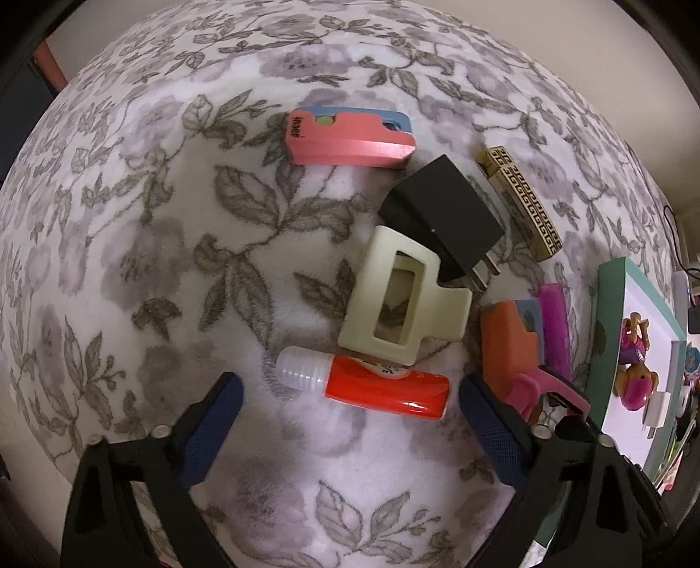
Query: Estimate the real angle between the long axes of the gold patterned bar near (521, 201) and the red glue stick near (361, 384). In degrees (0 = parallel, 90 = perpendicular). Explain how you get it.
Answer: Ends: lower (551, 257); upper (486, 149)
Axis, upper to lower (right, down, forward): (0.47, 0.88, -0.12)
Other ends: right (446, 402); left (277, 359)
Other axis, left to right: (0.97, 0.24, -0.09)
Result: 48 deg
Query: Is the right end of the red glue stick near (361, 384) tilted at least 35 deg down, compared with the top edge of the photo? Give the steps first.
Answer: Ends: right (446, 402); left (277, 359)
Result: No
